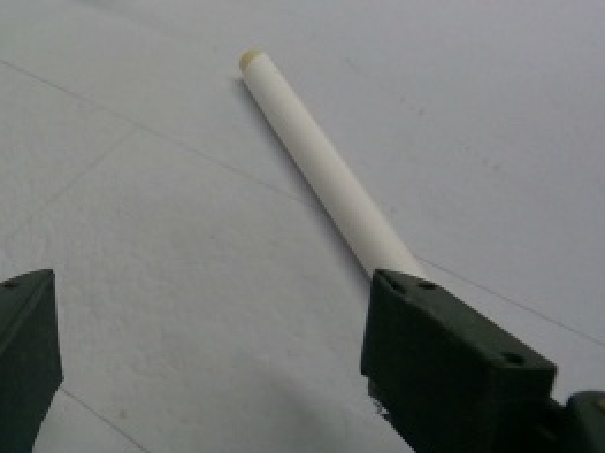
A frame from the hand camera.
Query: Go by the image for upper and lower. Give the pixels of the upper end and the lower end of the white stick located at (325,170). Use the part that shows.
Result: (245,53) and (404,288)
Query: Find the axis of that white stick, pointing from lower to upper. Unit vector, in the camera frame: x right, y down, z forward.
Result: [-0.43, -0.74, 0.52]
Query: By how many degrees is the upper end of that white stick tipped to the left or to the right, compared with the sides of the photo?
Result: 34 degrees left
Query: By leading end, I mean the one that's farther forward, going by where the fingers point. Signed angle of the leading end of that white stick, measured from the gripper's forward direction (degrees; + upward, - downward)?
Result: 38
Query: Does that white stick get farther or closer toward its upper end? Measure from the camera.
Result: farther
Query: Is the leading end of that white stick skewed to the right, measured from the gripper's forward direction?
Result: no
